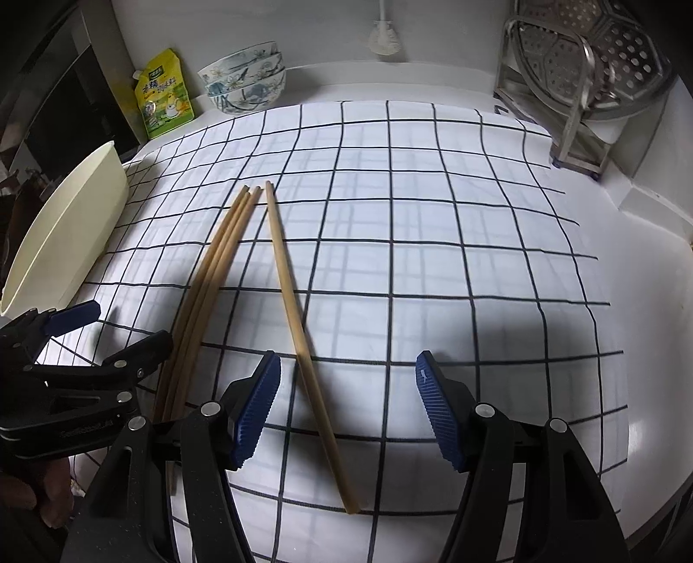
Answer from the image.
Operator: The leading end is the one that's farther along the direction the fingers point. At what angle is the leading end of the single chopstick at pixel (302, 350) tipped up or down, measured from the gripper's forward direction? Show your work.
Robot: Ends: upper (267, 181); lower (353, 513)
Axis, lower to upper (right, down, forward): x=-0.29, y=-0.81, z=0.50
Fingers: x=0.00, y=-0.21, z=0.98
Result: Up by 46°.
